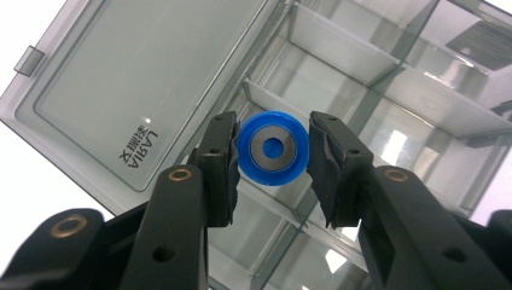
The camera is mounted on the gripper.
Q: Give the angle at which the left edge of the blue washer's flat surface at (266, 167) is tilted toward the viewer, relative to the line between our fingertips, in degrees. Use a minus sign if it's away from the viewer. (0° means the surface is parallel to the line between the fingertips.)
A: -1
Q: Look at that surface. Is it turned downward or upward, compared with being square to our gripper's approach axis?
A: Upward
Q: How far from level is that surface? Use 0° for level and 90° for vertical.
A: 7 degrees
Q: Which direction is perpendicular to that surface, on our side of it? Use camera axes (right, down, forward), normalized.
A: [-0.03, 0.05, -1.00]
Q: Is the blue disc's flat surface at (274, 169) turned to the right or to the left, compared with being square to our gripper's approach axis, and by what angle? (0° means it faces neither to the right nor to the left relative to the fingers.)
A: 1 degree to the left
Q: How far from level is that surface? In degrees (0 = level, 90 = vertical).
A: 7 degrees
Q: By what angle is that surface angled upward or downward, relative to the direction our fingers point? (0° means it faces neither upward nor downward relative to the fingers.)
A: 15 degrees upward
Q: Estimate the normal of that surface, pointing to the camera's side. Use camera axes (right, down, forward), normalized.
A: [-0.02, 0.05, -1.00]
